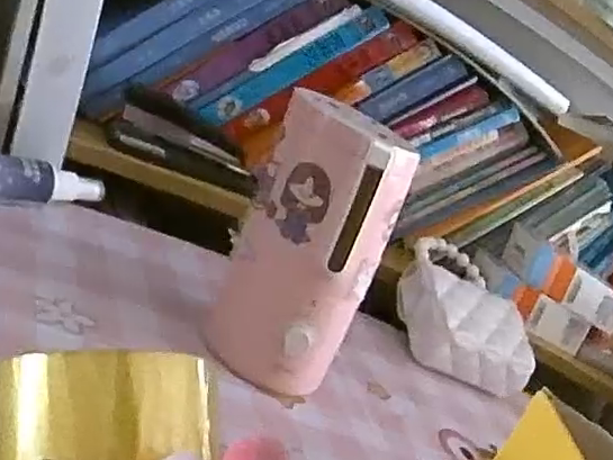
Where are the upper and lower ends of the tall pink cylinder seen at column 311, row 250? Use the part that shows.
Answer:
column 362, row 113 and column 250, row 384
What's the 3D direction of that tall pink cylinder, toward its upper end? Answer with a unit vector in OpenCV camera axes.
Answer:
[0.41, -0.88, -0.25]
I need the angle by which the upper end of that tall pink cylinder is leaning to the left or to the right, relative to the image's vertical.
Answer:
22° right
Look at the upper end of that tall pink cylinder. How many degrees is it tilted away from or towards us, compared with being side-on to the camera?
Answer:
16° towards
